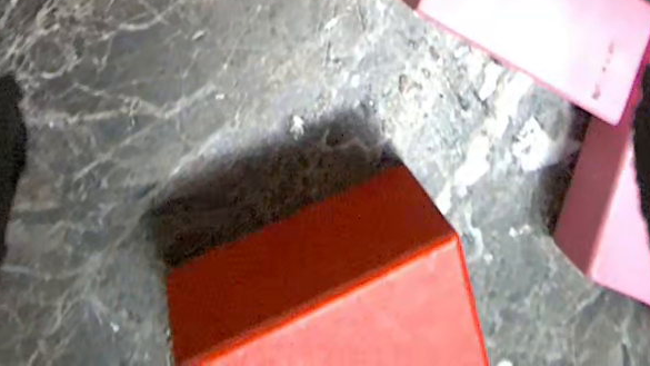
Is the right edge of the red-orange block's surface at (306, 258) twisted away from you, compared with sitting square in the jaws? No
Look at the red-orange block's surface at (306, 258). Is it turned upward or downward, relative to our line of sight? Up
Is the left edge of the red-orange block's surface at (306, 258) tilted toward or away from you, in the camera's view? Away
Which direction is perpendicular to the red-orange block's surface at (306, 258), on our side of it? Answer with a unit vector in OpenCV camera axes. x=-0.21, y=-0.83, z=-0.51
